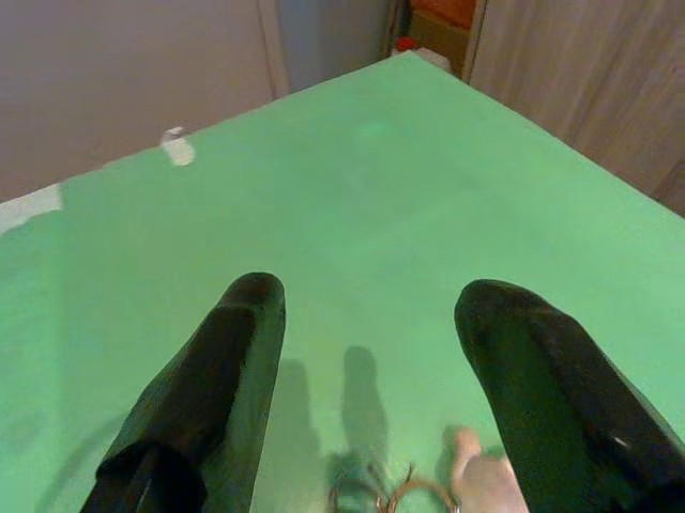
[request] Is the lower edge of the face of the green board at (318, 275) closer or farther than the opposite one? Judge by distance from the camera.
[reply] Closer
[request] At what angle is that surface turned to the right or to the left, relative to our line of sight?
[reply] To the left by 4 deg
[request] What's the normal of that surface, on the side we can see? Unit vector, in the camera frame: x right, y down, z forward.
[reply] (-0.01, -0.61, -0.79)
